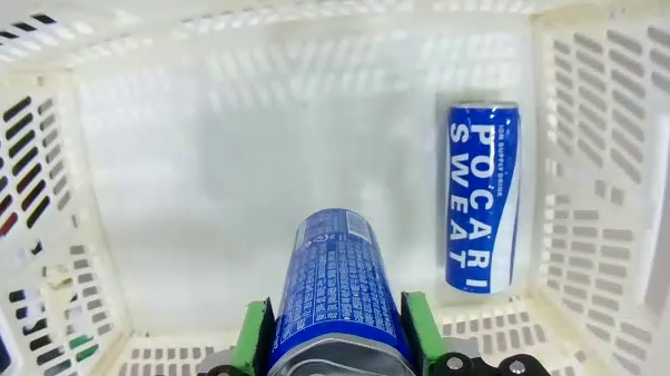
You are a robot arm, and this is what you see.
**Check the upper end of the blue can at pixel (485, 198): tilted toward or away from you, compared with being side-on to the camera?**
Toward

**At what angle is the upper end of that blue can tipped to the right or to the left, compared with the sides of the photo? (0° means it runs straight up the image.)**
3 deg right

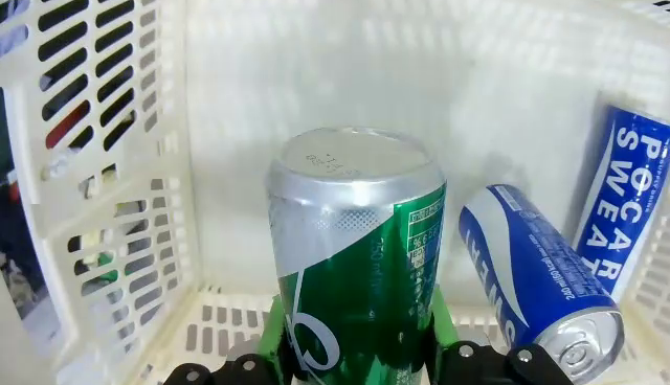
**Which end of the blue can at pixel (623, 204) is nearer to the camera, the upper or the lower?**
Upper

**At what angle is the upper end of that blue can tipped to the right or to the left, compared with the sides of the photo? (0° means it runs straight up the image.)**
15 deg right

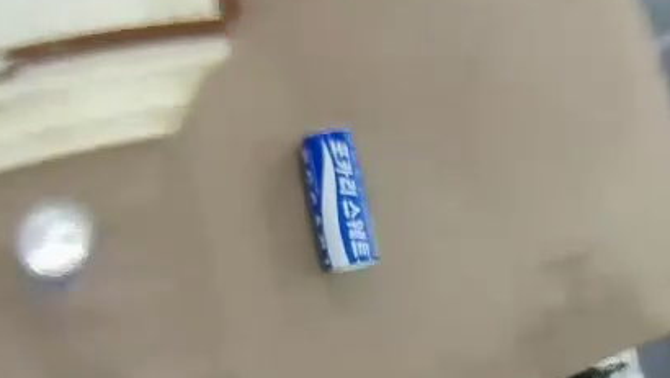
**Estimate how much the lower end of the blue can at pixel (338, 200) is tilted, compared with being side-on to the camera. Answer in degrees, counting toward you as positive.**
11

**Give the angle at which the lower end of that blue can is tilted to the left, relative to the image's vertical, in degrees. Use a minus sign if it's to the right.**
-13

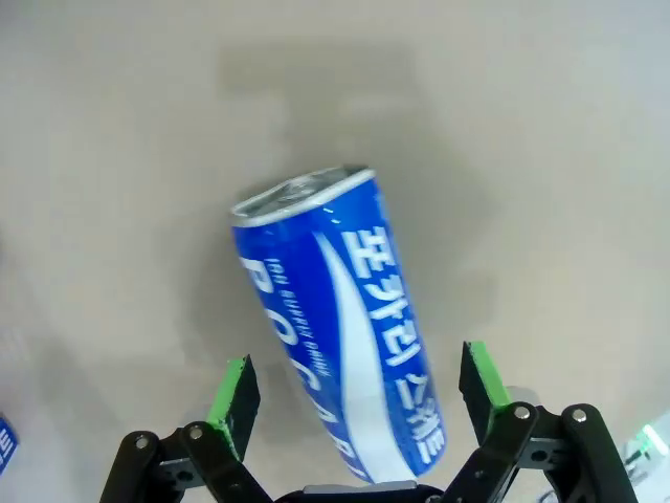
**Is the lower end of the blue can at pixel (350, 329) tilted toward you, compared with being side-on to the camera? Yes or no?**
No

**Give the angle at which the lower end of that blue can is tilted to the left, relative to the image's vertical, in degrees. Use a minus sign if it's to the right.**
-22

